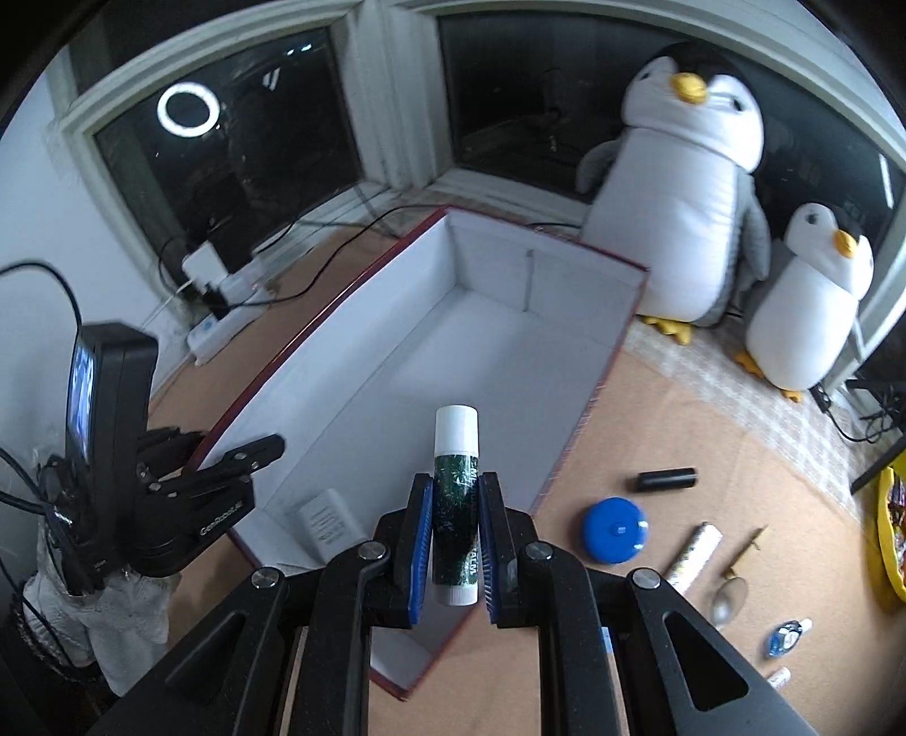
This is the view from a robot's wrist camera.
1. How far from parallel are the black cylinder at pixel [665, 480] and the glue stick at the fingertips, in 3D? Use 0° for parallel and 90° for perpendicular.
89°.
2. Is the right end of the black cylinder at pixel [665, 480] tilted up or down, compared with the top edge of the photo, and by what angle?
7° up.
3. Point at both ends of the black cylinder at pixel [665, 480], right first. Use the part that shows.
[697, 476] and [632, 484]
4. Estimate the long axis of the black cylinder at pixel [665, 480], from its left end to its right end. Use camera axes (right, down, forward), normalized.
(0.99, -0.05, -0.14)
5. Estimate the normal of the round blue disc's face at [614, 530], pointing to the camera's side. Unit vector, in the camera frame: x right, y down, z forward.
(-0.09, -0.54, -0.83)
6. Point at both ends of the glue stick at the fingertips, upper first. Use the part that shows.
[458, 405] and [452, 606]
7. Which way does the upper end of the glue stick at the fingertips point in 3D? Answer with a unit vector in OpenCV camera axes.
(0.03, -0.92, 0.38)
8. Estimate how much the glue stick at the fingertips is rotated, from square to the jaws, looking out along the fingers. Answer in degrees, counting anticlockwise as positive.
-2
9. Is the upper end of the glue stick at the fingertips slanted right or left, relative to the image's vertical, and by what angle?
2° right.
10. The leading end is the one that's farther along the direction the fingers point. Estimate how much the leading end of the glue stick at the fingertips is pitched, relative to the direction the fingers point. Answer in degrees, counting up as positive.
57
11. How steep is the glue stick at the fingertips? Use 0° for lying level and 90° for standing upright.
13°.
